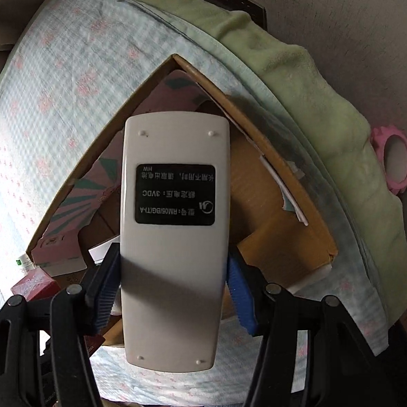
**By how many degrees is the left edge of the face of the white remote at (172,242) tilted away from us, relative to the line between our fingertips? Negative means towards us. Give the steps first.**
Normal (right, down, forward): [0.07, 0.02, -1.00]
Line between the fingertips: [0.99, 0.00, 0.15]
Result: 4

